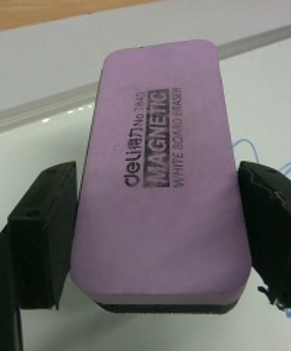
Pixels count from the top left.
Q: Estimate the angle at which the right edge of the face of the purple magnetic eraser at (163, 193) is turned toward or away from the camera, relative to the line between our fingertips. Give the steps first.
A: Normal (right, down, forward): (-0.05, -0.52, -0.85)
Line between the fingertips: (1.00, 0.00, 0.06)
Result: Toward the camera by 6 degrees
